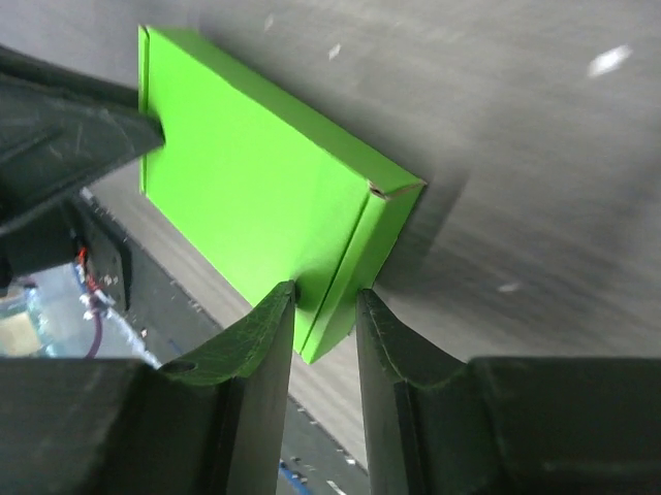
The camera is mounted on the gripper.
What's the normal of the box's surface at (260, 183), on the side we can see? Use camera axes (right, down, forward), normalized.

[-0.65, 0.31, -0.69]

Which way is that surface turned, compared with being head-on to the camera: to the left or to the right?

left

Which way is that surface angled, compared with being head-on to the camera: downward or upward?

down

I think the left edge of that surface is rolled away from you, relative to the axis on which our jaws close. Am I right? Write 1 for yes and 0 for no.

1

